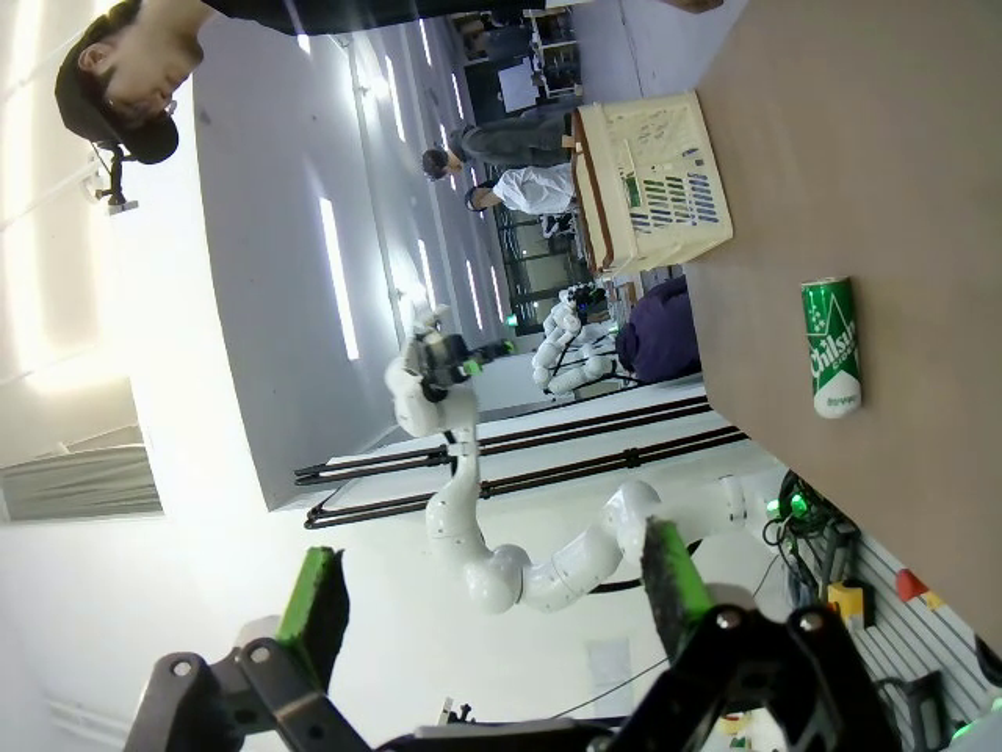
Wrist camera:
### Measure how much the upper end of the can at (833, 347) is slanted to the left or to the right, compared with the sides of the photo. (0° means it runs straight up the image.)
To the left by 5 degrees

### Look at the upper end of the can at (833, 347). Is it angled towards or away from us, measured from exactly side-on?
Towards us

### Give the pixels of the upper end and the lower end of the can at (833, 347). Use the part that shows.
(825, 278) and (838, 416)

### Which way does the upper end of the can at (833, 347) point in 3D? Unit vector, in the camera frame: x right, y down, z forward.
(-0.17, -0.98, -0.11)

